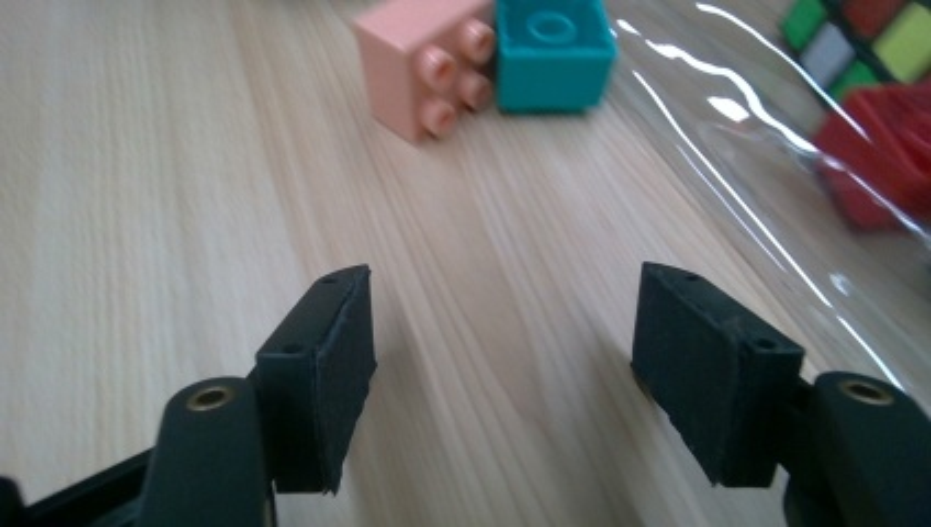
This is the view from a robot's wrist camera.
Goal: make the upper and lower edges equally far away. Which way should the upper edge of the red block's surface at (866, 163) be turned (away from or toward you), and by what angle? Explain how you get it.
Normal (right, down, forward): x=-0.99, y=0.14, z=-0.06
Result: Turn it away from me by 5°
